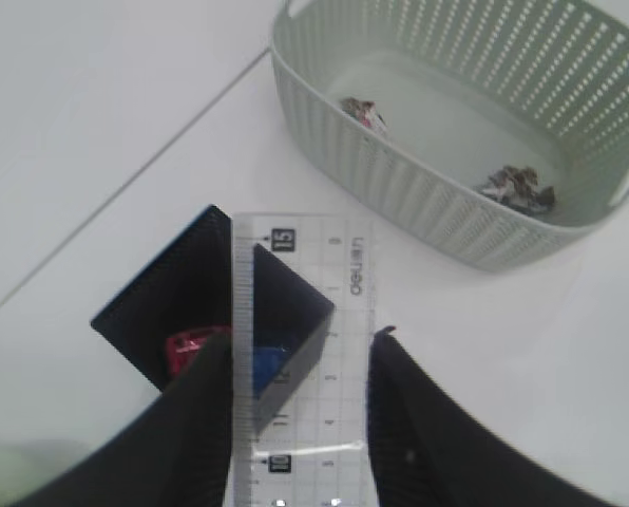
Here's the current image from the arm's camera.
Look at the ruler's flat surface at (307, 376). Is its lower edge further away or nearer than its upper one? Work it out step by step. Normal (right, down, forward): (0.14, 0.23, -0.96)
Result: Further away.
